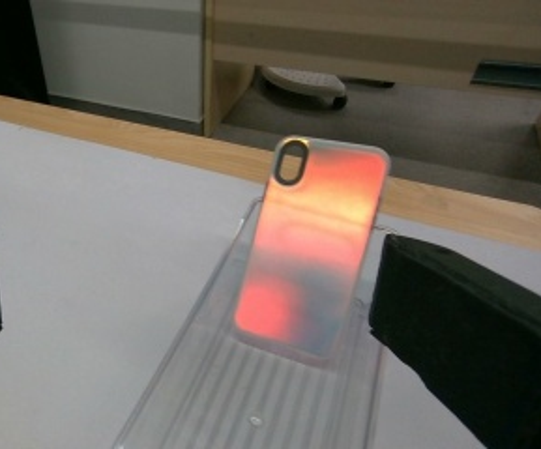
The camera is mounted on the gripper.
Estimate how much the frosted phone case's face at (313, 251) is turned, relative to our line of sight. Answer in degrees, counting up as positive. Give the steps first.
Normal (right, down, forward): x=-0.09, y=-0.07, z=-0.99
Result: 1
